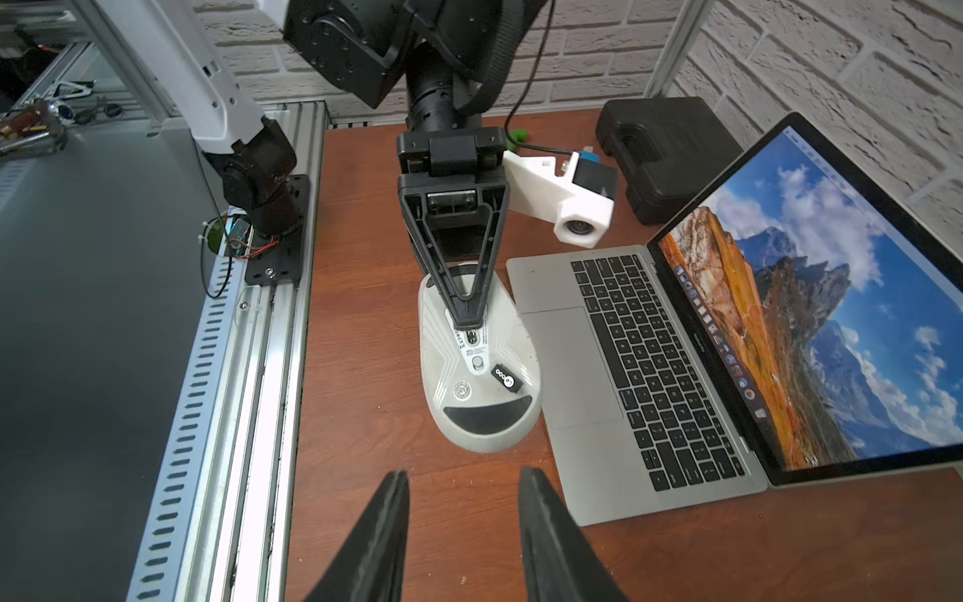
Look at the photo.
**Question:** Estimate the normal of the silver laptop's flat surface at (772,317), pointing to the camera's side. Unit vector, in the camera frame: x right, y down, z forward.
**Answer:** [-0.92, -0.03, -0.38]

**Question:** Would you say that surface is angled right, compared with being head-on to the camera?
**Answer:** no

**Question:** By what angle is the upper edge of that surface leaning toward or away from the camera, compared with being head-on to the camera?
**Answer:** away by 1 degree

